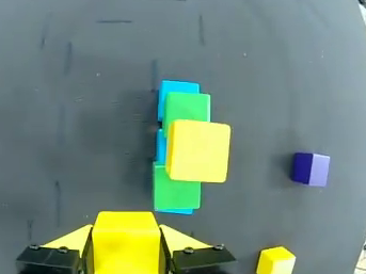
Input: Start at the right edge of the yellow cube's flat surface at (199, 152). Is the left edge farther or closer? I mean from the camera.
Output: Closer
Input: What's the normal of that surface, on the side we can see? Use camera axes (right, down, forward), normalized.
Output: (0.17, -0.03, -0.98)
